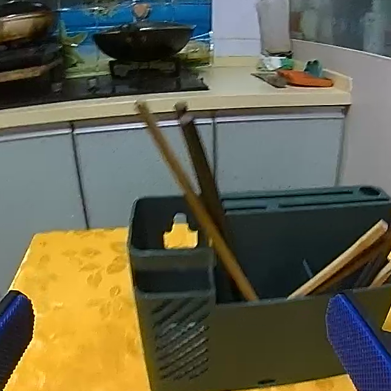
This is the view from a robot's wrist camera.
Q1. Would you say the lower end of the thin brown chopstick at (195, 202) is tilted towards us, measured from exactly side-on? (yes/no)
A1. No

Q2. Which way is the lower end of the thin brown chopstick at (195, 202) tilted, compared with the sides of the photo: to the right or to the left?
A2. To the right

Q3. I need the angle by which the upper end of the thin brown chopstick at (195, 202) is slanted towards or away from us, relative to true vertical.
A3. 7 degrees towards us

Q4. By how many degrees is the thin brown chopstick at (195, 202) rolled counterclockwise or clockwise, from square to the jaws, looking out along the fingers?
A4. 29 degrees counterclockwise

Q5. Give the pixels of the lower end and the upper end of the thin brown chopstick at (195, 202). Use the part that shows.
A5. (252, 303) and (137, 102)

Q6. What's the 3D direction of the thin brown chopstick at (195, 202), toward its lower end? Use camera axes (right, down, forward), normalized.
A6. (0.43, 0.76, 0.49)

